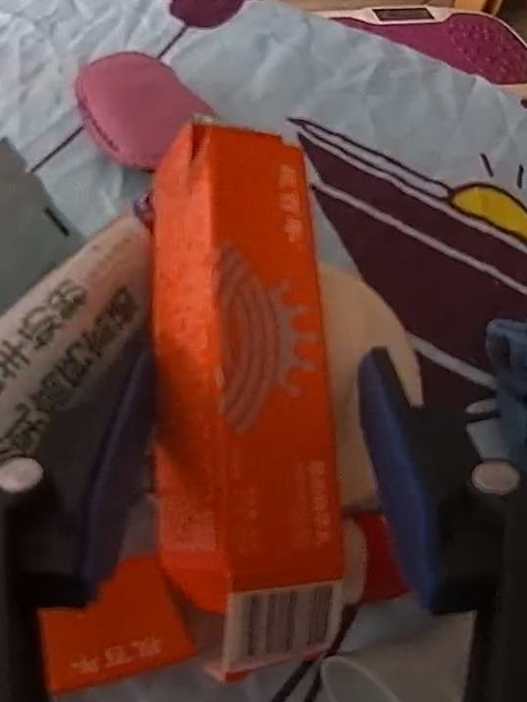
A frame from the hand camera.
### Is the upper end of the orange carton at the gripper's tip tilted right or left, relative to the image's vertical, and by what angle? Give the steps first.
Ends: upper (x=229, y=122); lower (x=265, y=672)
Result: 4° left

